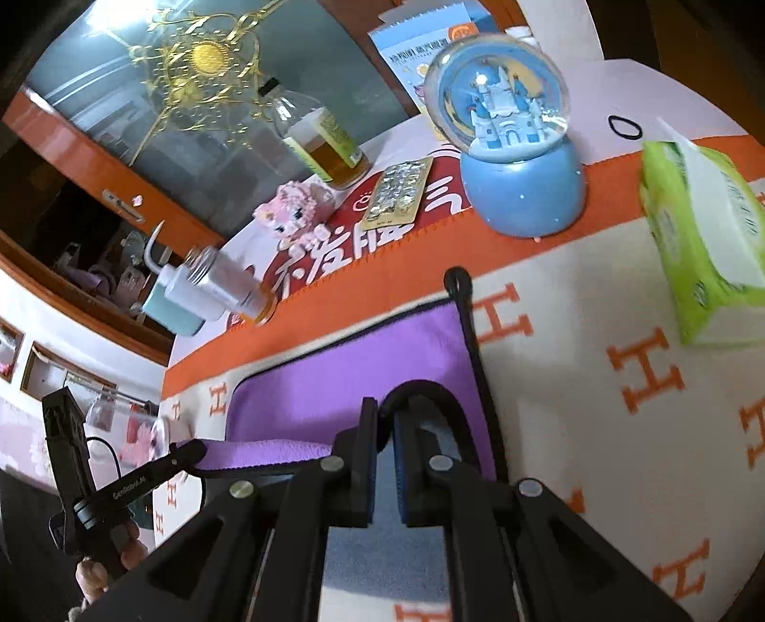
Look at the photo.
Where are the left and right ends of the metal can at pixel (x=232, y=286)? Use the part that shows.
(x=196, y=255) and (x=270, y=316)
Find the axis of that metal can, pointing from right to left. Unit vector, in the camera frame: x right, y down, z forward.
[-0.51, -0.57, -0.65]
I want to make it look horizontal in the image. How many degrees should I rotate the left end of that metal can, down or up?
turn it down by 40°
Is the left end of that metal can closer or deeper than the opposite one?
closer
